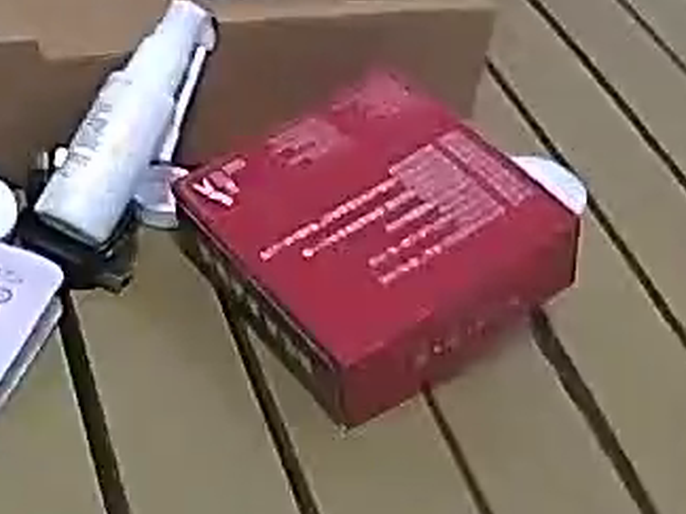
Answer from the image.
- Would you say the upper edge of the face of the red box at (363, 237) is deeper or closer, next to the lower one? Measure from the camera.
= Deeper
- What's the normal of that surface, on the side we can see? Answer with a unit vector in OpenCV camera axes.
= [-0.02, -0.65, -0.76]
